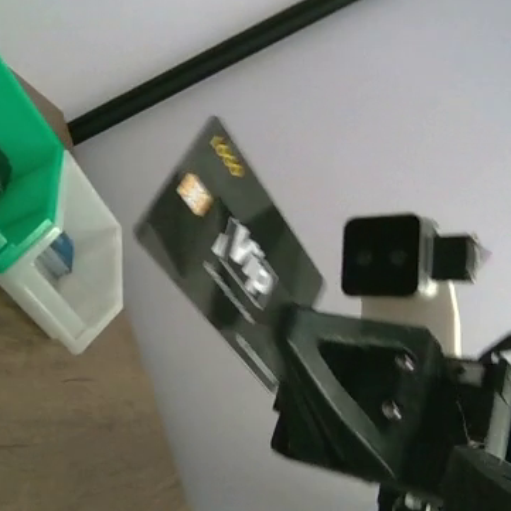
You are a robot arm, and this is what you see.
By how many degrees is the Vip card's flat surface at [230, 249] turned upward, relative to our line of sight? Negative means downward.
2
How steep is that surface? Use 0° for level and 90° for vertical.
40°
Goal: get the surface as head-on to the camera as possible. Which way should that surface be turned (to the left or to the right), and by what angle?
Turn it left by 48°
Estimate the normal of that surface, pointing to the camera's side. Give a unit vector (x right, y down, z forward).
(0.77, -0.01, -0.64)
